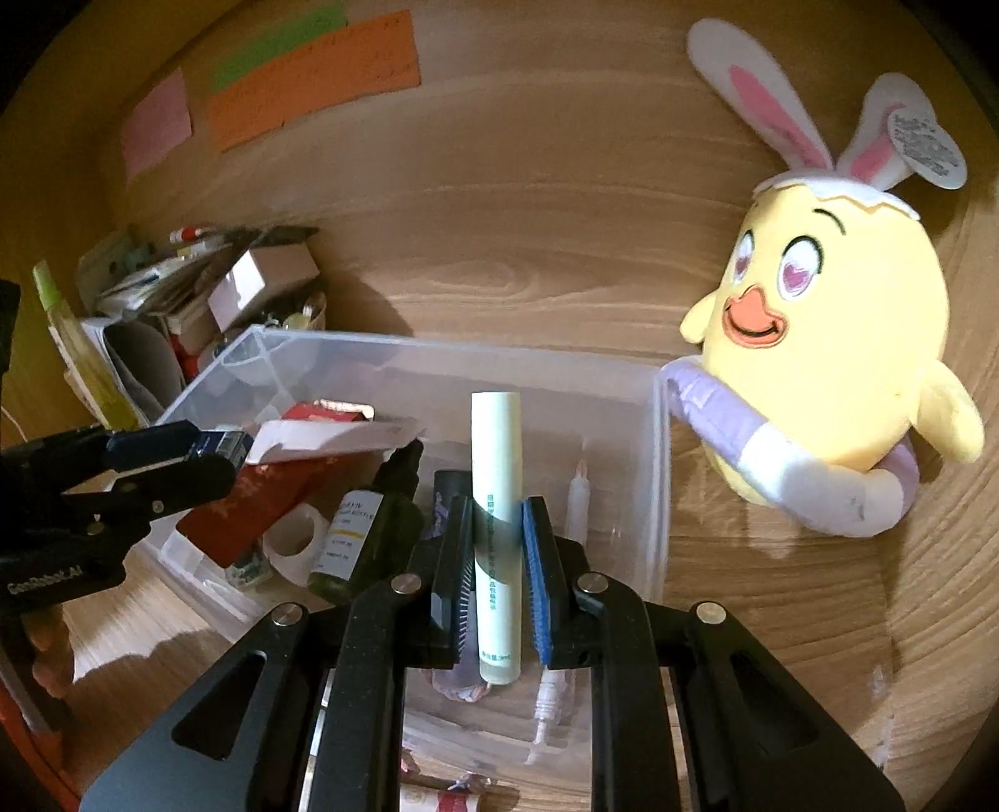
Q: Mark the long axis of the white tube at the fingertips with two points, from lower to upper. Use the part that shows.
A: (500, 684) and (499, 392)
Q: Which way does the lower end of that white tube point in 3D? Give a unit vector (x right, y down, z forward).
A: (0.01, 0.99, -0.15)
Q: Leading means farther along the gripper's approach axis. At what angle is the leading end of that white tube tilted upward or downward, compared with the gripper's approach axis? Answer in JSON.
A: {"direction": "up", "degrees": 68}
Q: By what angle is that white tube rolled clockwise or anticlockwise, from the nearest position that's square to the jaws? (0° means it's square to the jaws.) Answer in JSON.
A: {"direction": "anticlockwise", "degrees": 1}
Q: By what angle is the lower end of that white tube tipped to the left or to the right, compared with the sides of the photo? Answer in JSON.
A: {"direction": "none", "degrees": 0}
